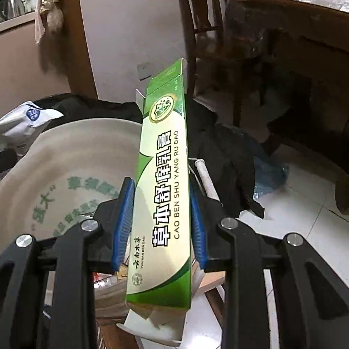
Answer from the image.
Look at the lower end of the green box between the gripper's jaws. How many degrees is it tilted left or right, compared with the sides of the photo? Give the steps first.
Ends: lower (156, 314); upper (168, 59)
Result: 3 degrees left
